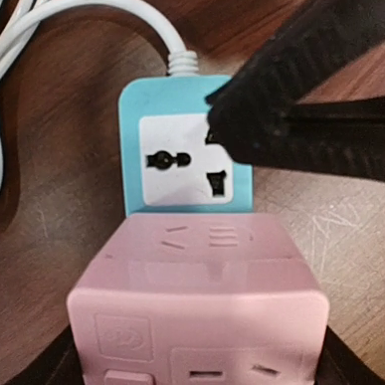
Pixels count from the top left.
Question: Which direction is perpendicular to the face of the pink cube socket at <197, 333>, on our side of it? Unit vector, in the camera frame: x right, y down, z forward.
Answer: (-0.04, 0.20, -0.98)

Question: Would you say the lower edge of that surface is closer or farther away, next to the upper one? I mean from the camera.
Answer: farther away

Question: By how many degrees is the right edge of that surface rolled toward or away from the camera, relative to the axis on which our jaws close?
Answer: toward the camera by 1°

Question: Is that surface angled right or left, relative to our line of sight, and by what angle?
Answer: left by 2°

